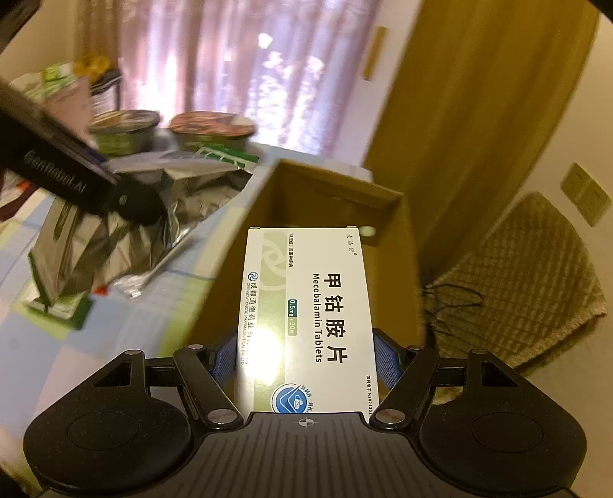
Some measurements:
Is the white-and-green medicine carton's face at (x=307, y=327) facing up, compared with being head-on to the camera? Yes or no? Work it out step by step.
Normal (right, down, forward): (0.02, -0.58, -0.81)
Result: Yes
